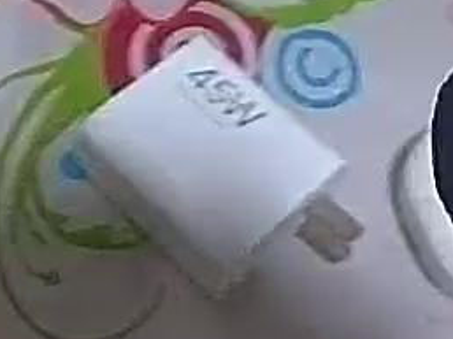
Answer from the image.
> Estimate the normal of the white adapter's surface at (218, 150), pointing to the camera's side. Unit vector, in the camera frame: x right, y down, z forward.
[0.10, -0.45, -0.89]
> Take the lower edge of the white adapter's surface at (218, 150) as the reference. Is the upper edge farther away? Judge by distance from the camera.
Yes.
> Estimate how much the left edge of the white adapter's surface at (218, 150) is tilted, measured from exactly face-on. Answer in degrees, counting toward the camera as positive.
6
